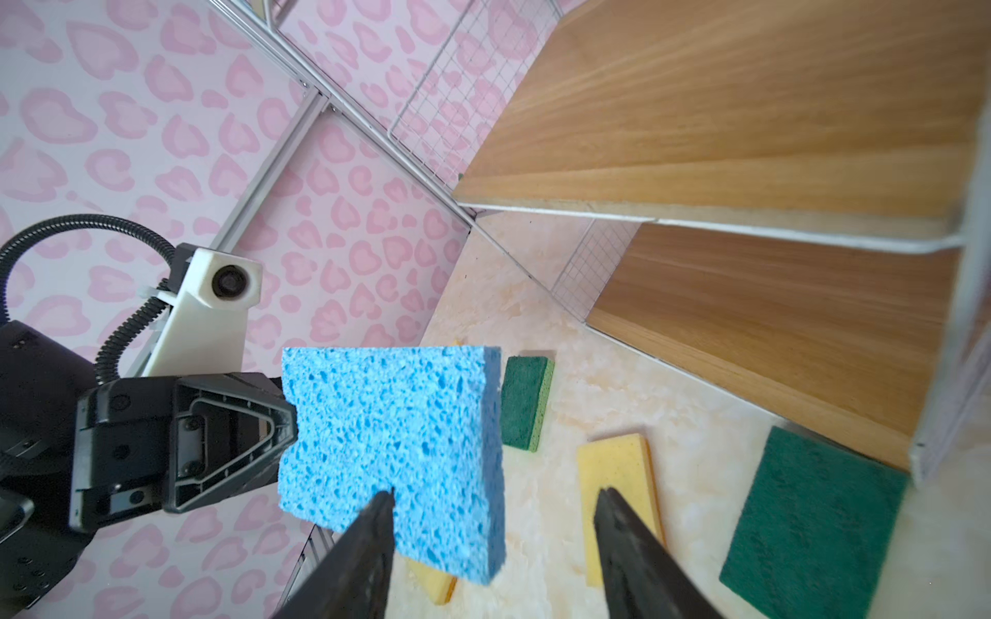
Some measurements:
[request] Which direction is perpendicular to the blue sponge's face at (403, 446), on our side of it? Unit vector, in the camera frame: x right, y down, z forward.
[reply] x=-0.45, y=-0.10, z=-0.89
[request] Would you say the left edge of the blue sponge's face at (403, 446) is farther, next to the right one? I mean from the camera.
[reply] Yep.
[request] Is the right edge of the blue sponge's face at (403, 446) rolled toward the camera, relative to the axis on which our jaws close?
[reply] Yep.
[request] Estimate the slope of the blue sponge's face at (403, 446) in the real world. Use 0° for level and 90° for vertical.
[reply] 33 degrees.
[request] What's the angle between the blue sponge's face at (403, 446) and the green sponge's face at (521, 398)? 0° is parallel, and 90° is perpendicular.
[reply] 31 degrees.
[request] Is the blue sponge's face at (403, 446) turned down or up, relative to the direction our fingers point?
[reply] Up.
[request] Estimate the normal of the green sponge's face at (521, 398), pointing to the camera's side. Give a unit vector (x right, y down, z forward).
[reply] x=-0.68, y=-0.46, z=-0.58
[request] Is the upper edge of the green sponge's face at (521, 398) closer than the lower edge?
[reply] Nope.
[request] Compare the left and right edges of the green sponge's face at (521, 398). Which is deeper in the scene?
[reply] The left edge.
